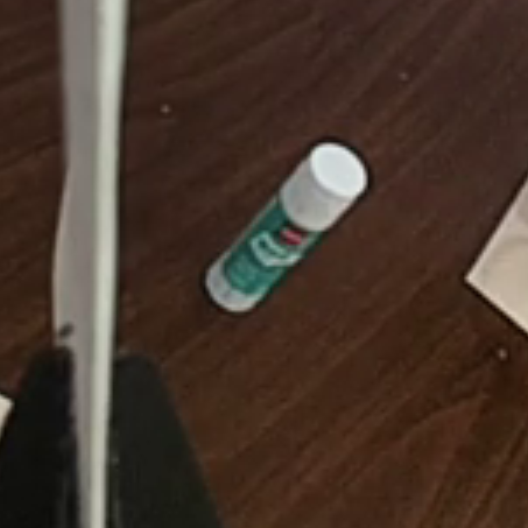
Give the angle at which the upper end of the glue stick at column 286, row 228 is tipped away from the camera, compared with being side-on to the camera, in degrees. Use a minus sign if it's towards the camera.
-45

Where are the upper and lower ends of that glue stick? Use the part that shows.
column 352, row 152 and column 218, row 302

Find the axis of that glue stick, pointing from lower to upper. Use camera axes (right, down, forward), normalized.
(0.46, -0.51, -0.72)

